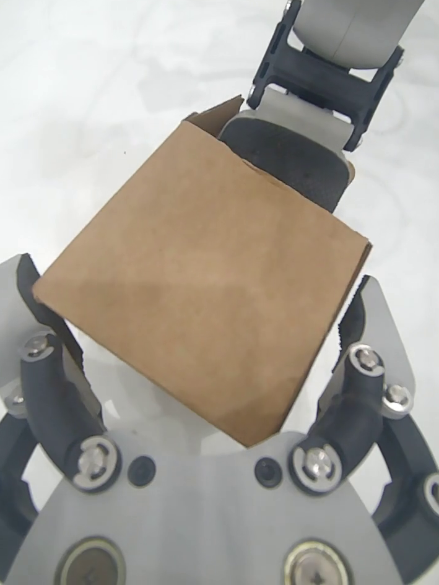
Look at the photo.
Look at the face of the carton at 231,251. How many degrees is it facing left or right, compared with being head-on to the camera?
right by 16 deg
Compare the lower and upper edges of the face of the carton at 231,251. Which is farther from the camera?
the upper edge
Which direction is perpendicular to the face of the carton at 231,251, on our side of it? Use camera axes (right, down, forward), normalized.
(0.22, -0.23, -0.95)
